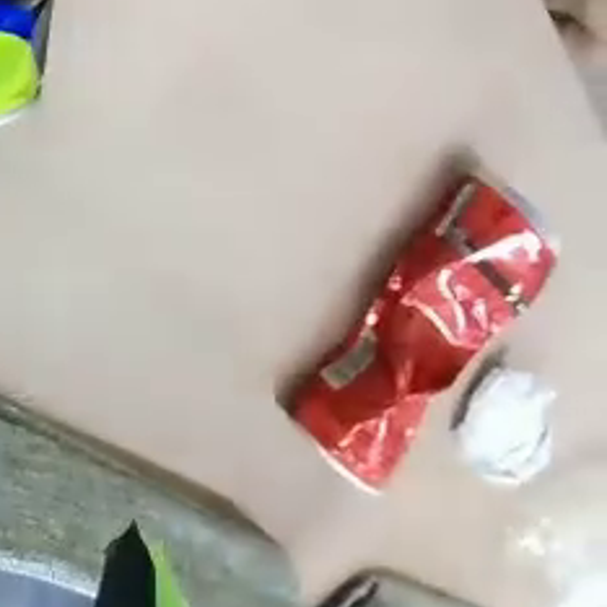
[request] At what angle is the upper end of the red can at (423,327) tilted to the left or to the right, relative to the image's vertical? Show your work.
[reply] Ends: upper (516,196); lower (322,452)
Result: To the right by 37 deg.
